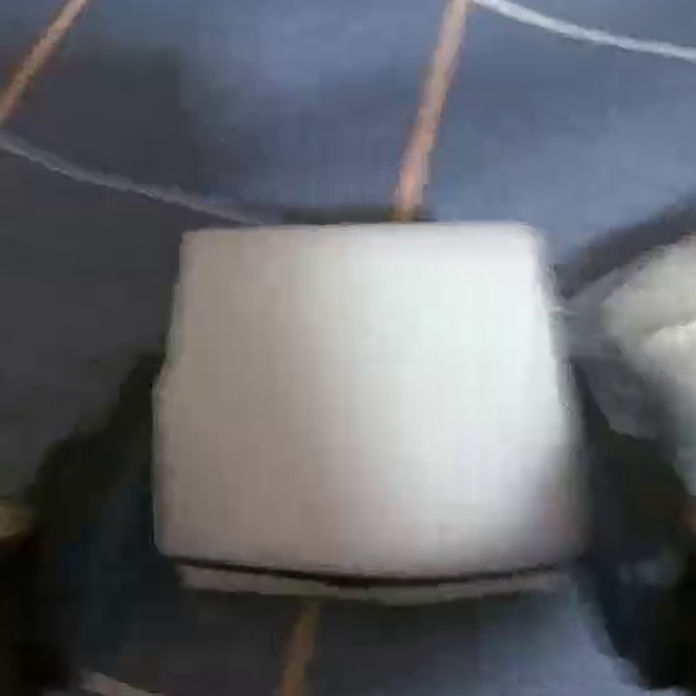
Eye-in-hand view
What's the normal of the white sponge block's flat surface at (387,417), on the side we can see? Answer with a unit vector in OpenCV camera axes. x=0.00, y=-0.43, z=-0.90
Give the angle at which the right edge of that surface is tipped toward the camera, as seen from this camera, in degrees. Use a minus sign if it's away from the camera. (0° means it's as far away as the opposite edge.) -2
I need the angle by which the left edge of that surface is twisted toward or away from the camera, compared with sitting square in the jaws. 1 degree away
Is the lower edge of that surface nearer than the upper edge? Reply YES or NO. YES
